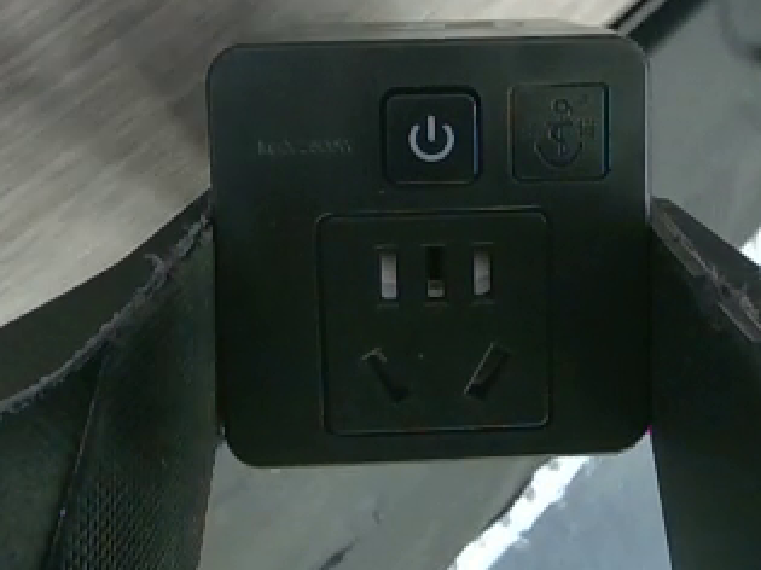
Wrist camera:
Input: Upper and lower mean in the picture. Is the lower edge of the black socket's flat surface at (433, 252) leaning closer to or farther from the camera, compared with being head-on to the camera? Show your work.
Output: Normal (right, down, forward): [-0.01, 0.25, -0.97]
Result: Farther
